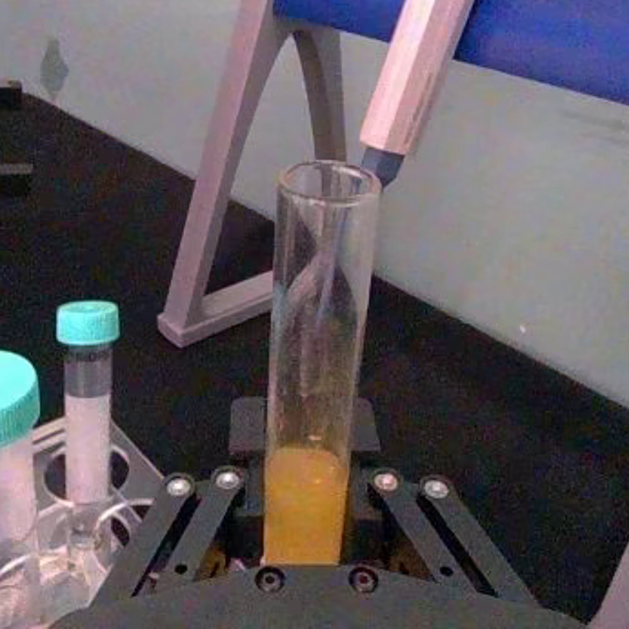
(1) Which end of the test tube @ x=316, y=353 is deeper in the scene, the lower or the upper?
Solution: The lower end
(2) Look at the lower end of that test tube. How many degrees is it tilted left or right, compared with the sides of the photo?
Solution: 4 degrees left
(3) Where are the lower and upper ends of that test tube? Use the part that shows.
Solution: x=300, y=566 and x=331, y=161
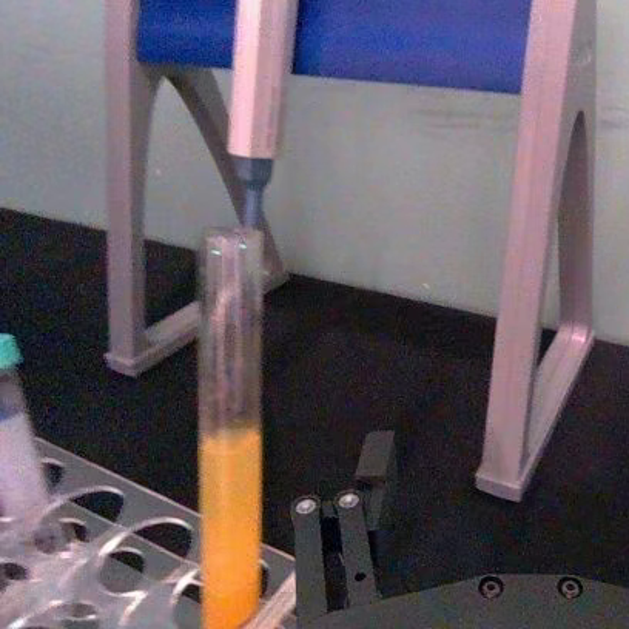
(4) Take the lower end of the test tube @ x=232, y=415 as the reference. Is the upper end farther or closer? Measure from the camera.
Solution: Closer
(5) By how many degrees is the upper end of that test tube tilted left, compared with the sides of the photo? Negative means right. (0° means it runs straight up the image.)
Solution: 0
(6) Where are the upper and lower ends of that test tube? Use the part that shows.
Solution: x=232, y=228 and x=232, y=628
